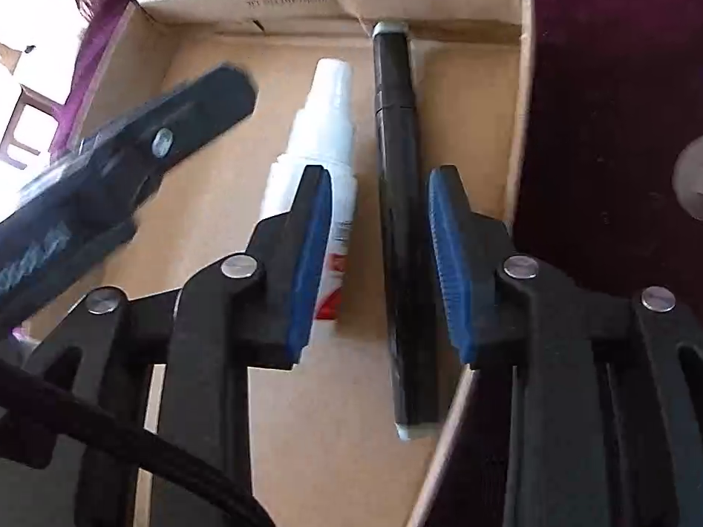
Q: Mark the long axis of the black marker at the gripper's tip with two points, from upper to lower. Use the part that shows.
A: (390, 22) and (419, 430)
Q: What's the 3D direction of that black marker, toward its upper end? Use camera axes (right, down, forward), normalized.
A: [-0.04, -1.00, 0.04]
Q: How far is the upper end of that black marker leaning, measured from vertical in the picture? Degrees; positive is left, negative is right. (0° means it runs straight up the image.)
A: 4
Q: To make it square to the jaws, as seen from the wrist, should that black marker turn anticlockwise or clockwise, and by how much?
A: Turn it 4° clockwise.
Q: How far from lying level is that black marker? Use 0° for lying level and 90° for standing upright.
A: 2°.
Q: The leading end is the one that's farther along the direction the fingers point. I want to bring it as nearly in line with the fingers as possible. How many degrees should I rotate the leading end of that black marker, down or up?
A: Turn it 49° down.
